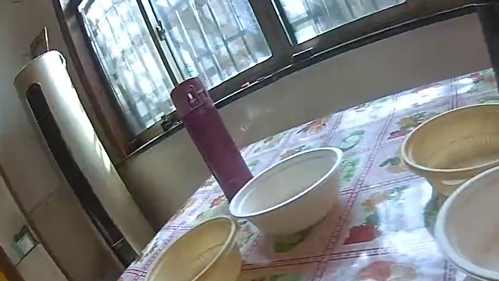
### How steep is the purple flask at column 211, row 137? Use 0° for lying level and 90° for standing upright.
88°.

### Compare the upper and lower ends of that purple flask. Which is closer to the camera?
Upper.

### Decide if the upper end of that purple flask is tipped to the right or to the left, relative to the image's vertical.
Left.

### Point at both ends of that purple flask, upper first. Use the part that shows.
column 182, row 82 and column 242, row 191

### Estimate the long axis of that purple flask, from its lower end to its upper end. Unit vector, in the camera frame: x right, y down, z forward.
[-0.48, -0.85, -0.21]

